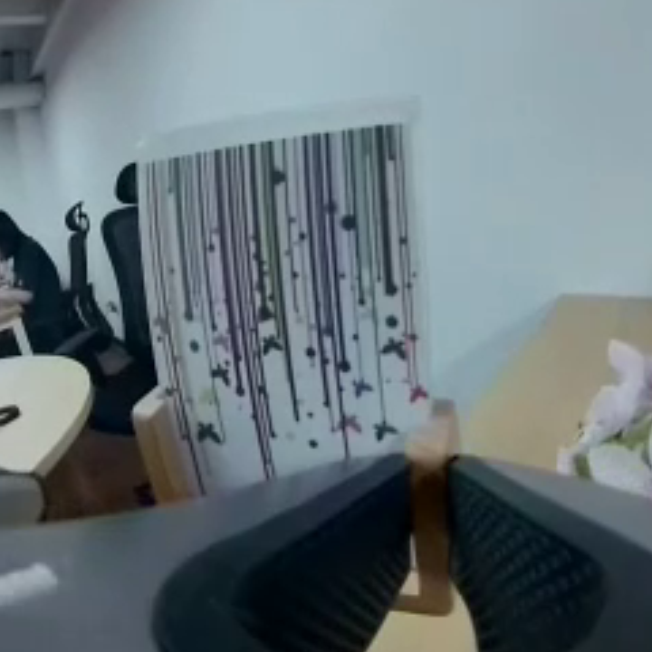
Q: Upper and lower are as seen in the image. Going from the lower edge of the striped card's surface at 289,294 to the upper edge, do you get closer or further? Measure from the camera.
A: closer
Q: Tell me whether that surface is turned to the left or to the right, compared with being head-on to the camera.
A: left
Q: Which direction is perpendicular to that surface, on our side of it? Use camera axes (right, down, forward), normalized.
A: x=-0.41, y=0.25, z=-0.88
